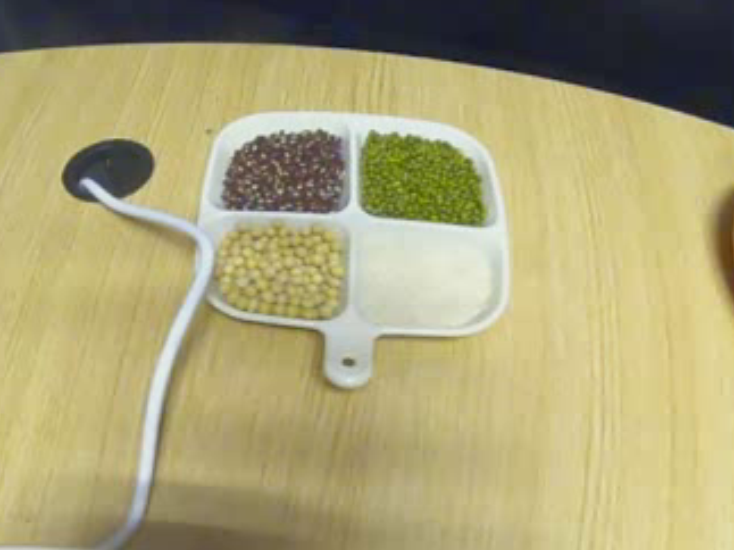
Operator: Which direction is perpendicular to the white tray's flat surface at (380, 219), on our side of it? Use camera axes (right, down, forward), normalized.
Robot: (0.03, -0.56, -0.83)
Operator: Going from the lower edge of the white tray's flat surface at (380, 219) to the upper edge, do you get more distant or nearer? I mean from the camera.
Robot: more distant
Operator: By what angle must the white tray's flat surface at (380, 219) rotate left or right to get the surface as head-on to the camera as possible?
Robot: turn it 3 degrees left
